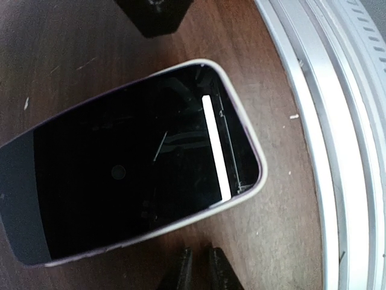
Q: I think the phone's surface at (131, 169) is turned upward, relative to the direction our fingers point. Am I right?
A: yes
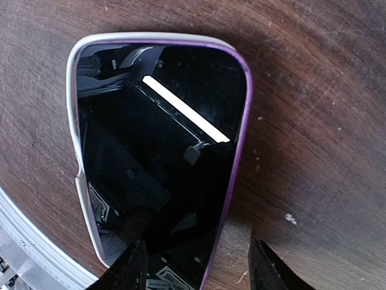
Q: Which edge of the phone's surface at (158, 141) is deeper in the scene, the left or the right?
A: left
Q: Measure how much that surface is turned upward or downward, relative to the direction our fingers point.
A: 5 deg up
